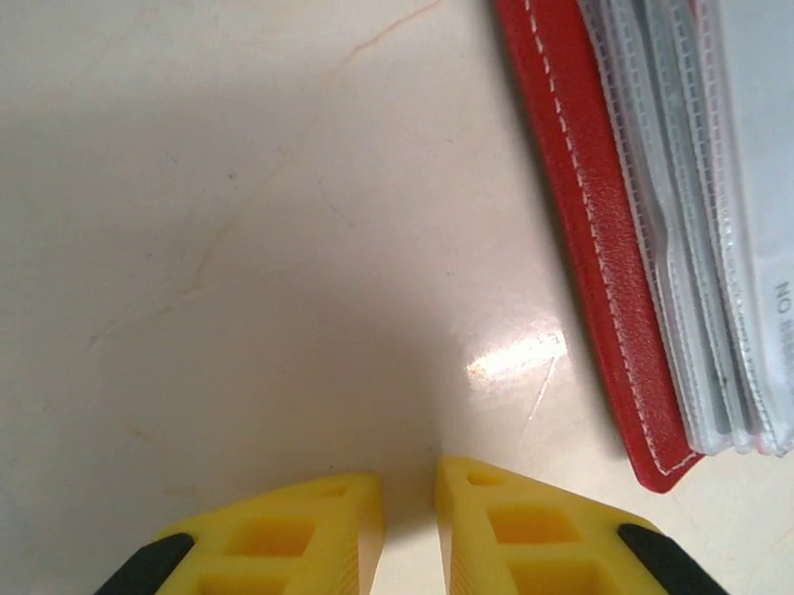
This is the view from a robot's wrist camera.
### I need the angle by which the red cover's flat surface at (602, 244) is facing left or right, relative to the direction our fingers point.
right by 15 degrees

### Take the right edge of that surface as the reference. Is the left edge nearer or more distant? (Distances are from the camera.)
nearer

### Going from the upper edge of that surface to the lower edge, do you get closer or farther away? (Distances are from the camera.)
farther away

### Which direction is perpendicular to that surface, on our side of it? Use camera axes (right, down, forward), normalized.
x=0.25, y=0.25, z=-0.93

